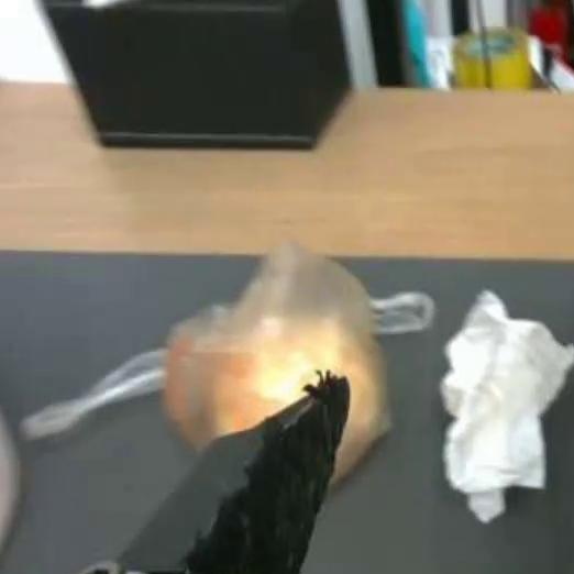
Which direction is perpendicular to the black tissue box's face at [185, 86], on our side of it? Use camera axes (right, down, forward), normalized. (-0.35, 0.59, -0.73)
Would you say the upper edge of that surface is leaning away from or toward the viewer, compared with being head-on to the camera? toward
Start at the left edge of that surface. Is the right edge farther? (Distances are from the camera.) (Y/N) N
